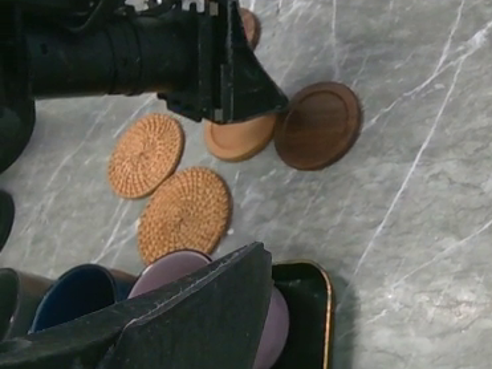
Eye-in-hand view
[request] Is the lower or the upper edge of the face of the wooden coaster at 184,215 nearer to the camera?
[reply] The lower edge
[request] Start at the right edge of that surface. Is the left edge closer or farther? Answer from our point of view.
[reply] Farther
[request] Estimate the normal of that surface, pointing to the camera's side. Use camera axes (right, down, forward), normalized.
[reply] (-0.62, -0.36, -0.69)
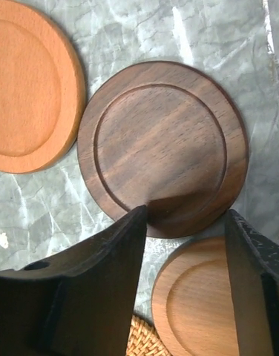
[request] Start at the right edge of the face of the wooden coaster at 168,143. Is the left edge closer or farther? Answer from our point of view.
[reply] Farther
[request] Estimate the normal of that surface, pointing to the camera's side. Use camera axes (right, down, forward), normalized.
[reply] (-0.36, 0.20, -0.91)
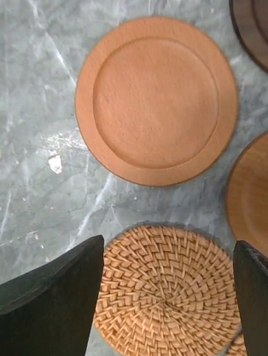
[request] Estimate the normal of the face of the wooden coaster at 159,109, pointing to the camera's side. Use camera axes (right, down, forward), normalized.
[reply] (-0.18, 0.14, -0.97)
